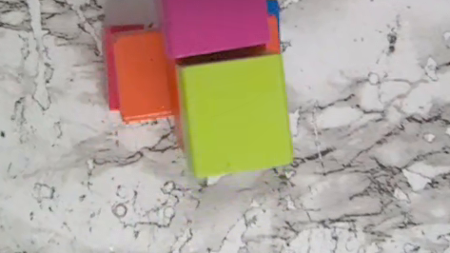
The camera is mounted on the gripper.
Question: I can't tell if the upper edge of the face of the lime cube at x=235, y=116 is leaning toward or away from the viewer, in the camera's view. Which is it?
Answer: Toward the viewer

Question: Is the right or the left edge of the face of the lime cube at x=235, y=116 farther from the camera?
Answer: The right edge

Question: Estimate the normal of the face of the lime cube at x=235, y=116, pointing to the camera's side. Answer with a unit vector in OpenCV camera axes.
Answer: [0.23, 0.17, -0.96]

